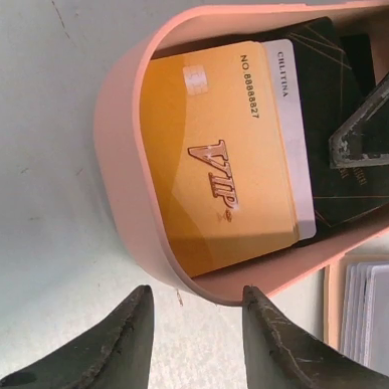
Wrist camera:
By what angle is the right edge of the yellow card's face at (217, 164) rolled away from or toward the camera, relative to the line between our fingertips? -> away by 27 degrees
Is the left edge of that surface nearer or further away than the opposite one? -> nearer
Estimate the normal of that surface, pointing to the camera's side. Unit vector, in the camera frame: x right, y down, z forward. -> x=0.43, y=0.01, z=-0.90
